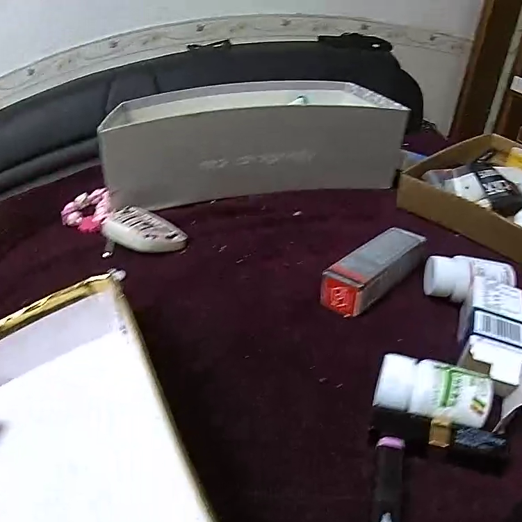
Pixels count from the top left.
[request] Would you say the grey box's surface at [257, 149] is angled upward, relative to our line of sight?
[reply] No.
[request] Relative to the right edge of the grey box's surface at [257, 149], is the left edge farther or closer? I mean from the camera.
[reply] Closer.
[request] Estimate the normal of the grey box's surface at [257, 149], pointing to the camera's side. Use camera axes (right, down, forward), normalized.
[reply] [0.19, 0.52, -0.83]
